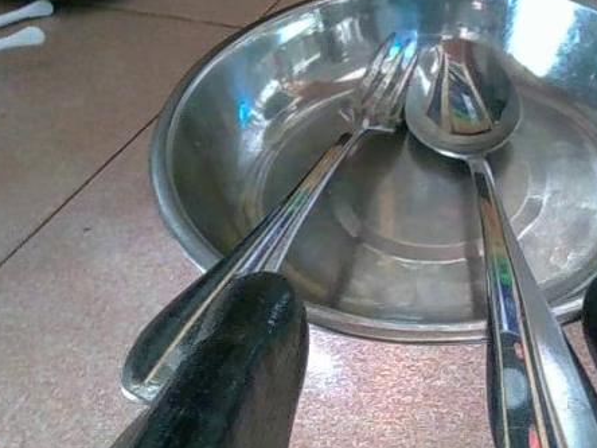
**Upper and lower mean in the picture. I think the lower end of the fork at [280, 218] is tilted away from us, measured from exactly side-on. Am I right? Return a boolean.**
false

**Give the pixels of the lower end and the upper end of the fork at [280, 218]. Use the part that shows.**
[121, 393] and [429, 55]

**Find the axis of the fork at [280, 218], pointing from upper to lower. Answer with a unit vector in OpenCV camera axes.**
[-0.44, 0.53, -0.72]

